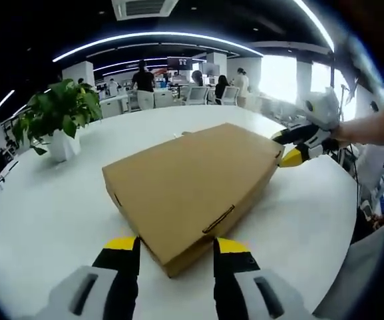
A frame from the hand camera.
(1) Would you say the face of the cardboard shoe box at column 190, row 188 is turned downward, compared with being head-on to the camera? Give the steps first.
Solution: Normal (right, down, forward): x=0.04, y=-0.84, z=-0.54
Result: no
